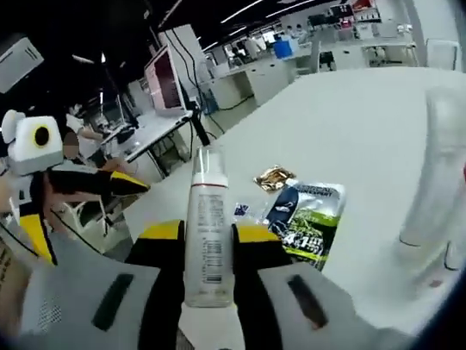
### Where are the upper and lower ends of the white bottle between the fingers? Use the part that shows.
x=207, y=147 and x=212, y=307

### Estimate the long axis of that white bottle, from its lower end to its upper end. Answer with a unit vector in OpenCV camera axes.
x=-0.12, y=-0.78, z=0.61

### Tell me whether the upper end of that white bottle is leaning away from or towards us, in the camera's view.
away from us

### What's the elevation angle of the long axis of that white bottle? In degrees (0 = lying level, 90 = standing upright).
18 degrees

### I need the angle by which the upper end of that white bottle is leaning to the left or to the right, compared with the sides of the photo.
to the left by 2 degrees

